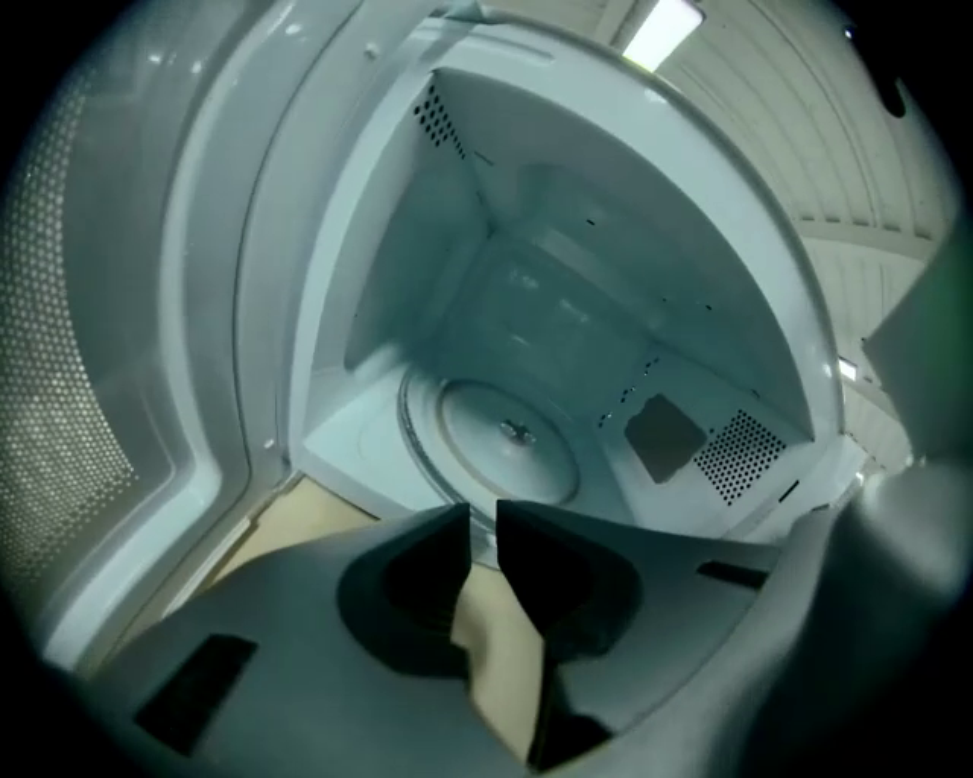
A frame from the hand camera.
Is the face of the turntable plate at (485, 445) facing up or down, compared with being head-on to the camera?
up
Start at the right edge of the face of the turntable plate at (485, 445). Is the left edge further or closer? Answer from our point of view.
closer
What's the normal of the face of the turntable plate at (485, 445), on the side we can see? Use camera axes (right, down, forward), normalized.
x=0.51, y=-0.75, z=-0.42
